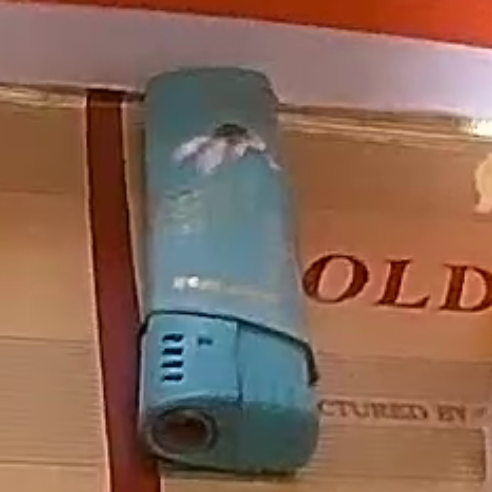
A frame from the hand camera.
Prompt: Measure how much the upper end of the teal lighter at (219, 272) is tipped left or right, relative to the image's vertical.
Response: left by 4°

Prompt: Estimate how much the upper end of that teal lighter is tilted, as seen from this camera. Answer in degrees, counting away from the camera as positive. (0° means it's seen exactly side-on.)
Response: 51

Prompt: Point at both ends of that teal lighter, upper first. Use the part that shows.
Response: (205, 68) and (233, 476)

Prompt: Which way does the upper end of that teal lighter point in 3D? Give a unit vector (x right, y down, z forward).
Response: [-0.06, -0.64, 0.77]

